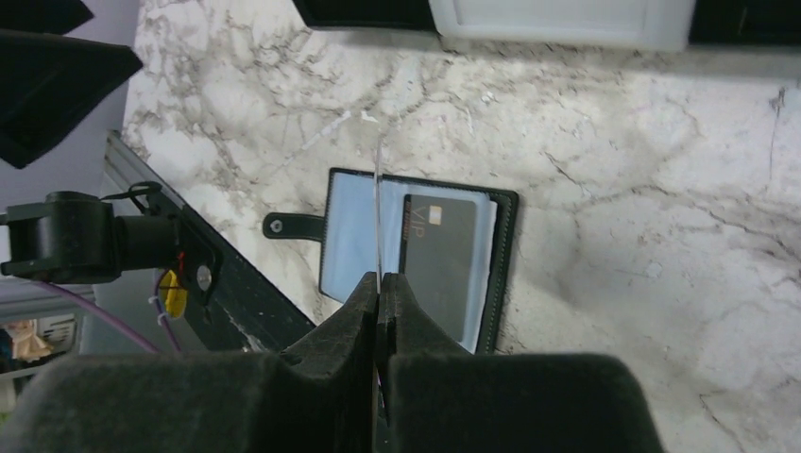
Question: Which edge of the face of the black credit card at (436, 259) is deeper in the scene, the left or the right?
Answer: the left edge

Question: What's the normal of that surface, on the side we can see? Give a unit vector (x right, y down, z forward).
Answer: x=-0.62, y=0.05, z=-0.78

